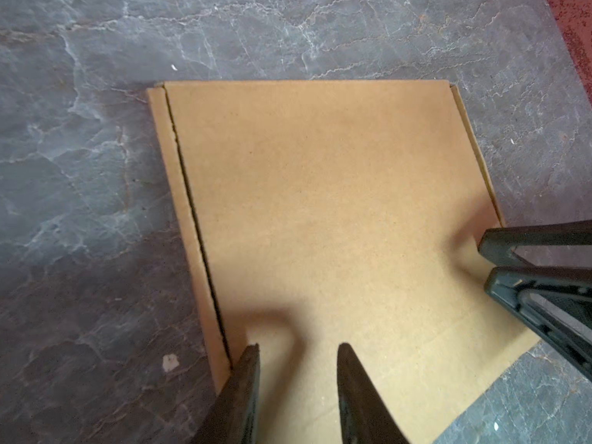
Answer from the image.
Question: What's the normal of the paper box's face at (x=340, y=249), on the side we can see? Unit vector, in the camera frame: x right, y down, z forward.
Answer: (0.38, -0.19, -0.90)

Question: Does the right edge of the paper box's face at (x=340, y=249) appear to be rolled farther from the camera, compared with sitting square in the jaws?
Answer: Yes.

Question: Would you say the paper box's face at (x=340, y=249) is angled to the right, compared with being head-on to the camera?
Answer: Yes.

